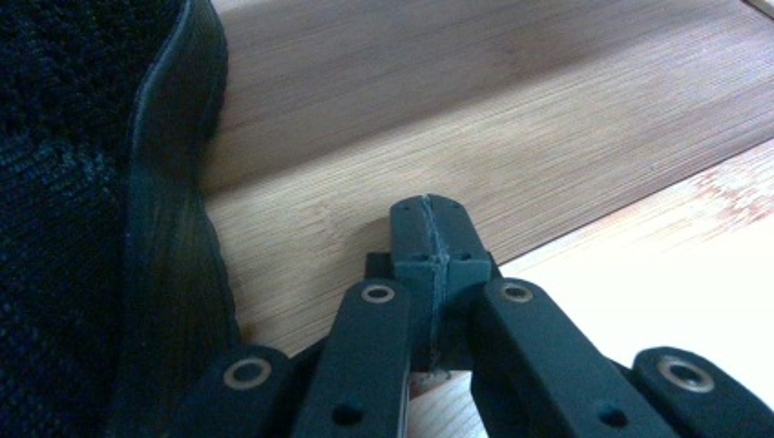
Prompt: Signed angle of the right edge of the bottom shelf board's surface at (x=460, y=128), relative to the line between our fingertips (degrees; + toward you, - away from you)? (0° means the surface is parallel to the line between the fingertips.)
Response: 2

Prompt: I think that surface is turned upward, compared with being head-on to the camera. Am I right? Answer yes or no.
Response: Yes.

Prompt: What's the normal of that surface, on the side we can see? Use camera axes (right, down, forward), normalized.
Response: x=-0.03, y=-0.48, z=-0.88

